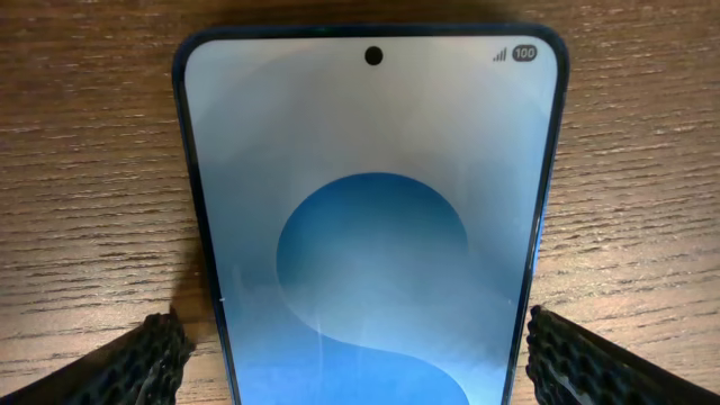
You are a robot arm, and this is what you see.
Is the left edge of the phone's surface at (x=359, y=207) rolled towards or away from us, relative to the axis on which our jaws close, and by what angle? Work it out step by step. Normal (right, down, forward): x=0.04, y=0.35, z=-0.94
Line between the fingertips: x=1.00, y=0.01, z=0.00
Result: Towards us by 3°.
